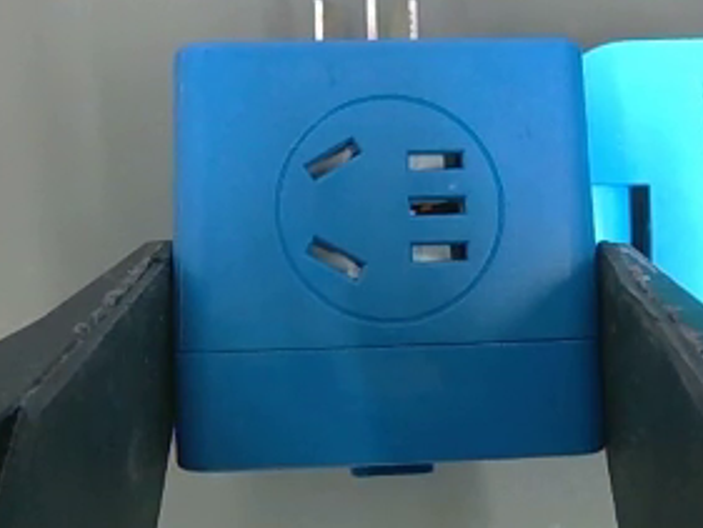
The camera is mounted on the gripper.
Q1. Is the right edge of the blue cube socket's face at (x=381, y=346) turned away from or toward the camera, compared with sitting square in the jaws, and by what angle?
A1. 4° away

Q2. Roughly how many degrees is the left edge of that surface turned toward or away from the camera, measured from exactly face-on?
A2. 3° toward

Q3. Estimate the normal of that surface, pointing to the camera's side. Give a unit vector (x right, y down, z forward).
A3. [0.02, -0.04, -1.00]

